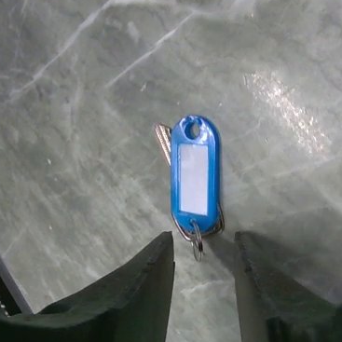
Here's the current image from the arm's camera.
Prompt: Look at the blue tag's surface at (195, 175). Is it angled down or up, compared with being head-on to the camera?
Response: down

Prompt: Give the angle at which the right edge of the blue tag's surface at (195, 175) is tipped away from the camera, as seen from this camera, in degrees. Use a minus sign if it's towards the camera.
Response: -35

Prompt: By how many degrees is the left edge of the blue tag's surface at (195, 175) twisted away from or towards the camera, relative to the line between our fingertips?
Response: away from the camera by 30°

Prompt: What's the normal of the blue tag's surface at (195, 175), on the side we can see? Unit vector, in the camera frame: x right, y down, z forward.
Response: (-0.61, 0.15, -0.77)

